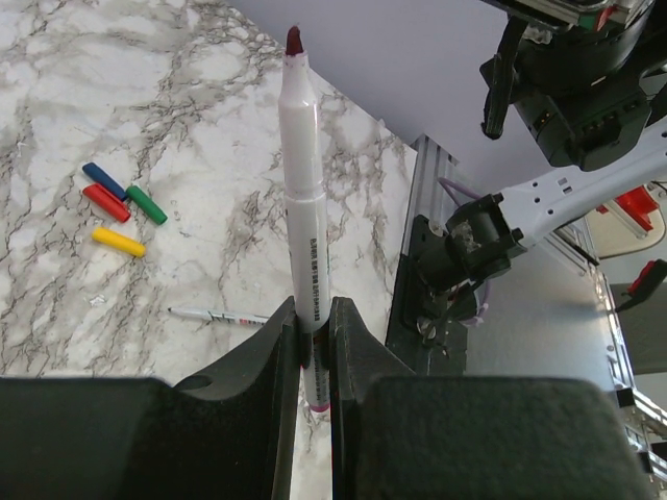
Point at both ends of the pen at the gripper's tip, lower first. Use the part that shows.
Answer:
(x=318, y=411) and (x=294, y=26)
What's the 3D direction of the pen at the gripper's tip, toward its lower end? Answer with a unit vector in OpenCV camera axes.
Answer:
(0.01, 0.79, 0.61)
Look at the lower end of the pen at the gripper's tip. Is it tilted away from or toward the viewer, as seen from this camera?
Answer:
away from the viewer
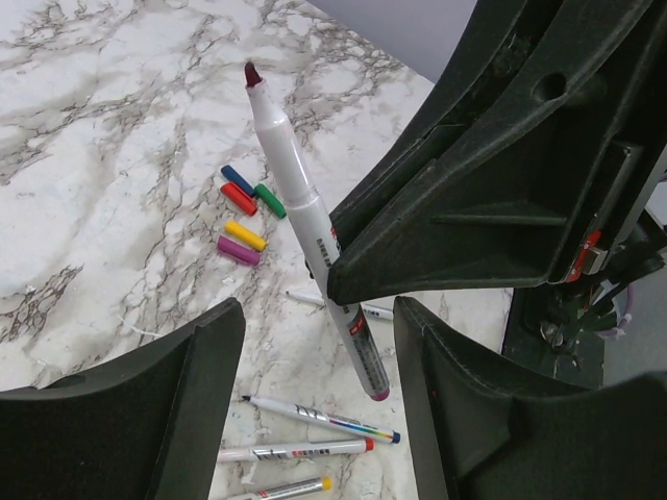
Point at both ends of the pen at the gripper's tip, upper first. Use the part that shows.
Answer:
(x=245, y=64) and (x=380, y=400)
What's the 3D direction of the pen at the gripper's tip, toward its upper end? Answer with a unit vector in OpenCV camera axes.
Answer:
(-0.28, -0.76, -0.59)
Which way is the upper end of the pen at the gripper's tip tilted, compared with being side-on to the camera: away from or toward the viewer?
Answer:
toward the viewer
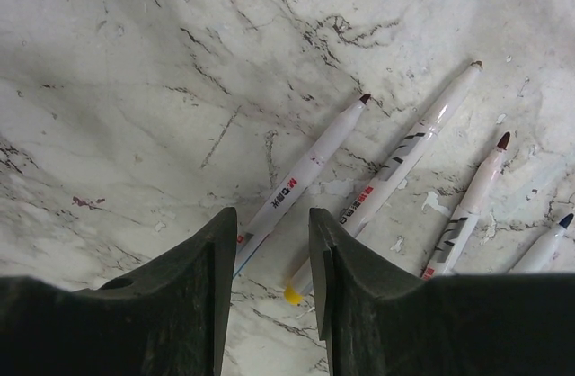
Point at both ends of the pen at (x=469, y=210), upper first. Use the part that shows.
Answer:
(x=509, y=132) and (x=430, y=283)
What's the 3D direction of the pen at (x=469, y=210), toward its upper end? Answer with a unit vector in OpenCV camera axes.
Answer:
(0.29, -0.88, -0.38)
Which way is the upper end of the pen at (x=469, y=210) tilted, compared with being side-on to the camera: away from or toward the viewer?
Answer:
toward the viewer
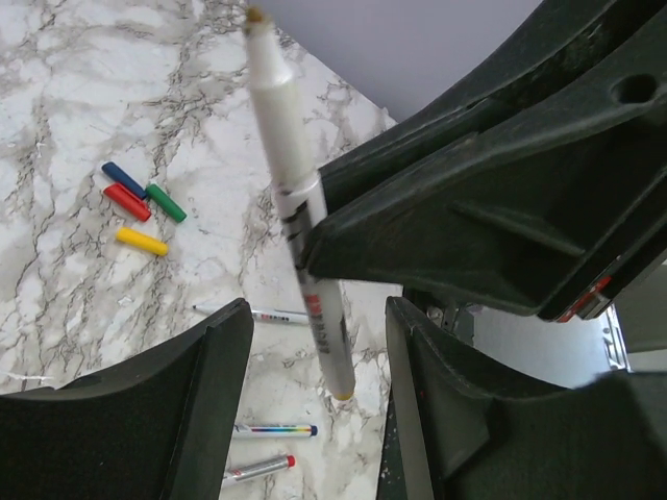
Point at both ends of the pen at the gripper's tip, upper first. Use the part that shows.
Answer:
(x=253, y=7) and (x=343, y=400)
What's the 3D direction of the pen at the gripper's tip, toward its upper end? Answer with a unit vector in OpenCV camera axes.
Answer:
(-0.12, -0.73, -0.67)
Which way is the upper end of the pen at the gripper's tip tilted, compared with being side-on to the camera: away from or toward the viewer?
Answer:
toward the viewer
